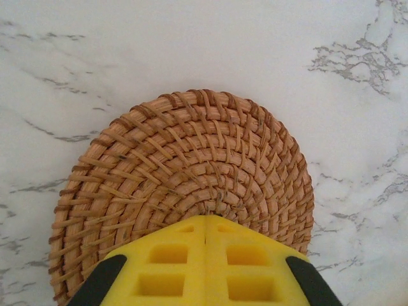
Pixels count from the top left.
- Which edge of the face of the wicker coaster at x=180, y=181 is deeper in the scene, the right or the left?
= the right edge
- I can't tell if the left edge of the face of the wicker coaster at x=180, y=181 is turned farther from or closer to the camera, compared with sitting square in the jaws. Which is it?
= closer to the camera
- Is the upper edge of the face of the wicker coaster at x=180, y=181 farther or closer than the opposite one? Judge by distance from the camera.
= closer
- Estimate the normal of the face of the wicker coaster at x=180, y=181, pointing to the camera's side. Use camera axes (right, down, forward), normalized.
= [0.39, 0.12, -0.91]
